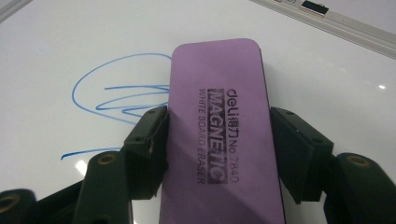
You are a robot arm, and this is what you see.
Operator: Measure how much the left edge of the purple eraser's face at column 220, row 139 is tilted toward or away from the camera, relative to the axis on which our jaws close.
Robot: away by 7°
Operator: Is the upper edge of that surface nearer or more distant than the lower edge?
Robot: more distant
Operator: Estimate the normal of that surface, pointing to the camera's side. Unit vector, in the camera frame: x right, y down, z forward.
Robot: (-0.12, -0.34, -0.93)
